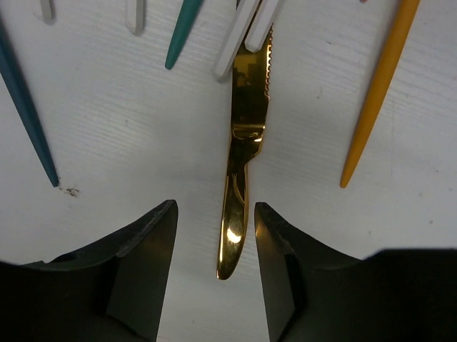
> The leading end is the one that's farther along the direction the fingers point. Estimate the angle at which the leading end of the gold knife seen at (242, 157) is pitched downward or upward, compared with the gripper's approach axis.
67 degrees upward
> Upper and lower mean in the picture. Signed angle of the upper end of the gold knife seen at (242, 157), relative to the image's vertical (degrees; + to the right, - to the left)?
8
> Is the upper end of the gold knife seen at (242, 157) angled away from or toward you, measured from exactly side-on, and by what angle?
28 degrees toward me
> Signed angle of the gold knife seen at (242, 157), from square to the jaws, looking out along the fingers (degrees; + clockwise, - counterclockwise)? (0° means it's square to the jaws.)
6
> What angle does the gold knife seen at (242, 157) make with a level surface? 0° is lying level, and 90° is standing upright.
0 degrees
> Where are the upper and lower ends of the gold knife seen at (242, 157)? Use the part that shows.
(259, 27) and (225, 280)
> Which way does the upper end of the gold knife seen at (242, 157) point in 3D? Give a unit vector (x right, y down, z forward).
[0.10, -0.89, -0.44]
